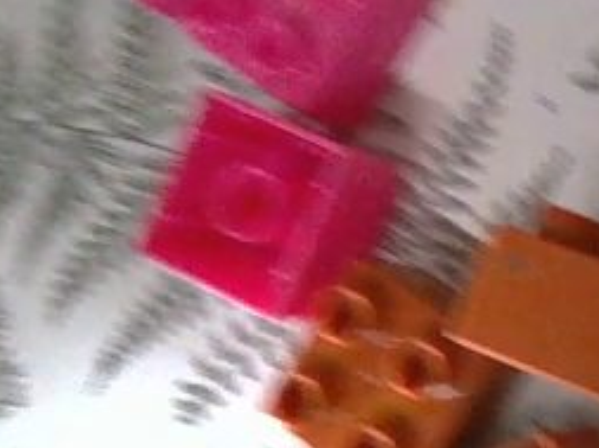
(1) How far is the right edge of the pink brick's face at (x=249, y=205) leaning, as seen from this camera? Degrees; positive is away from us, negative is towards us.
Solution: -38
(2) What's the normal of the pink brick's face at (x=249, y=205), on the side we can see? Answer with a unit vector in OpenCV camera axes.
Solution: x=-0.56, y=-0.18, z=-0.81
